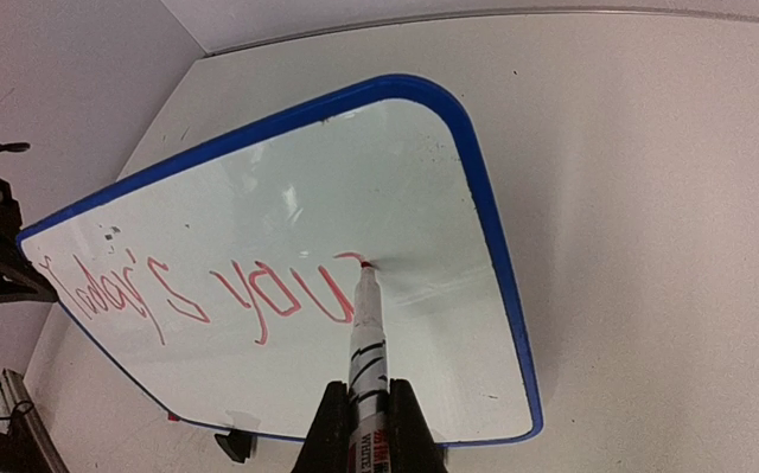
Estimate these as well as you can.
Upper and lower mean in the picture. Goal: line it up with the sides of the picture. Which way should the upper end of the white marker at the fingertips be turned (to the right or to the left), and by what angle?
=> turn it 1° right
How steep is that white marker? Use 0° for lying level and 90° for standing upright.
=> 33°
